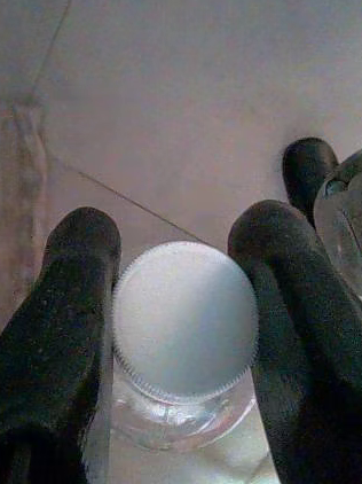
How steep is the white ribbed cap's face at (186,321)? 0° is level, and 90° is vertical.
37 deg.

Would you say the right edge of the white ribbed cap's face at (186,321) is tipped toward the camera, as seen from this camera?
Nope.

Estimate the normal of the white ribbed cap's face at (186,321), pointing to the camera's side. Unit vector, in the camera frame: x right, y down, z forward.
x=0.13, y=-0.28, z=-0.95

